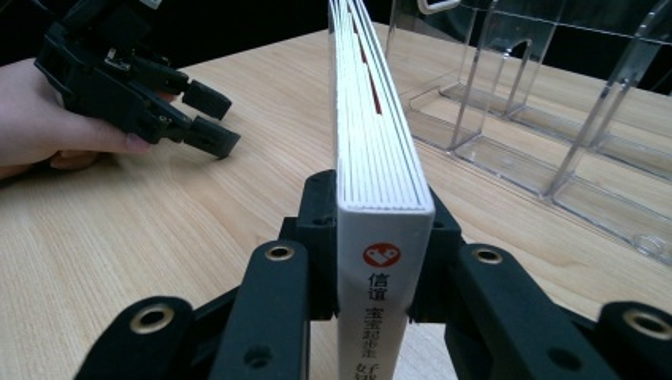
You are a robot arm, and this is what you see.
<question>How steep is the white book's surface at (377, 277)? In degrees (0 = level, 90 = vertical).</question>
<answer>84 degrees.</answer>
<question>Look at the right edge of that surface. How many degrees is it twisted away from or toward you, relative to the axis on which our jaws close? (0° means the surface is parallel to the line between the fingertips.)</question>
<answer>0 degrees.</answer>
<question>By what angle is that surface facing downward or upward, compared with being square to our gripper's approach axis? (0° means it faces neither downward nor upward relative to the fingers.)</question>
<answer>16 degrees down.</answer>
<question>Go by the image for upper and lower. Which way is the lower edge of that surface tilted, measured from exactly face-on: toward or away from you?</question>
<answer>Away.</answer>
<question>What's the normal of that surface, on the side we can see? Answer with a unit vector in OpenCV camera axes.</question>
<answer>(0.00, 0.56, -0.83)</answer>
